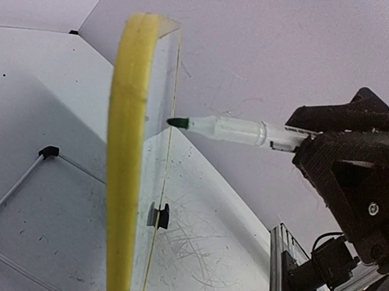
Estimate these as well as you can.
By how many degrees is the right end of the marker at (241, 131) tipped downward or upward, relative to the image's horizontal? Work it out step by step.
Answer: Ends: right (315, 144); left (166, 122)
Result: 9° downward
